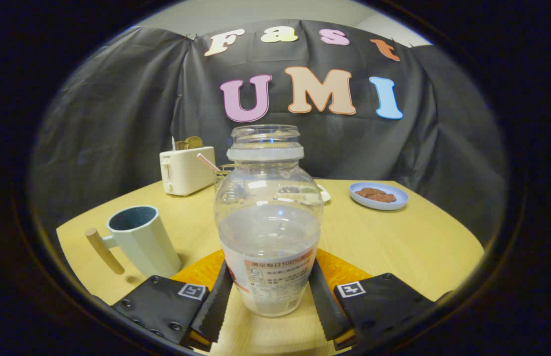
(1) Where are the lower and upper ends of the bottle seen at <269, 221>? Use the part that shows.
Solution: <272, 316> and <266, 124>
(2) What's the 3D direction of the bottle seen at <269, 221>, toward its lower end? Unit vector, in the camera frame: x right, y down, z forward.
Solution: x=0.02, y=1.00, z=0.00
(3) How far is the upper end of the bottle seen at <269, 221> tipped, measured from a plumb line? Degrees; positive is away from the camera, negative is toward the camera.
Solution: 17
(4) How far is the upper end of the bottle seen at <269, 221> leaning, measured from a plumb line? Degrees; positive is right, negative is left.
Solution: 2
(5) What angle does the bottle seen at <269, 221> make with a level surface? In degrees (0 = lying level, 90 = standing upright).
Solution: 73 degrees
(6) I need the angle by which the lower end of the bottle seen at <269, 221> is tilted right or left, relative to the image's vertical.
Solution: right by 2 degrees
